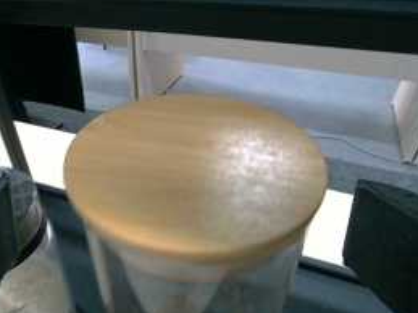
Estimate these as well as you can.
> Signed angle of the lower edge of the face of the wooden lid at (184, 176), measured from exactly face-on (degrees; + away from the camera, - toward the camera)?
-50
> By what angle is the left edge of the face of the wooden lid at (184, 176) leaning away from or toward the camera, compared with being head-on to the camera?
toward by 4 degrees
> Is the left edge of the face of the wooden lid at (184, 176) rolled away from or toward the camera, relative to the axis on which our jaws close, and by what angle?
away by 2 degrees
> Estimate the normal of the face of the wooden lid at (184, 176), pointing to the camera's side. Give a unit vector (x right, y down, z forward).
(0.08, -0.80, -0.59)
